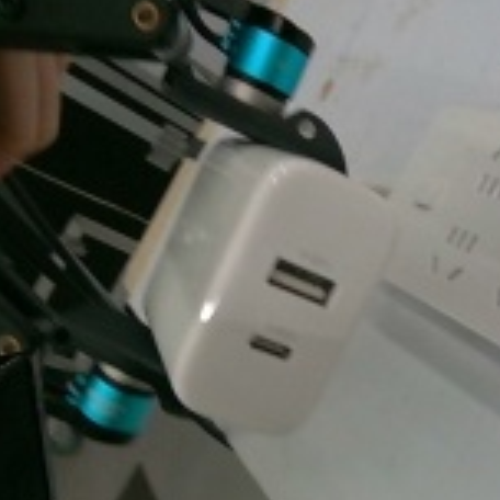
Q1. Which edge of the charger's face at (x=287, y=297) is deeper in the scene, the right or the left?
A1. right

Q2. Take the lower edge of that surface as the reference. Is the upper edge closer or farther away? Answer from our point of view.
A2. closer

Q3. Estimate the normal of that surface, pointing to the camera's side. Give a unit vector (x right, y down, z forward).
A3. x=0.20, y=0.24, z=-0.95

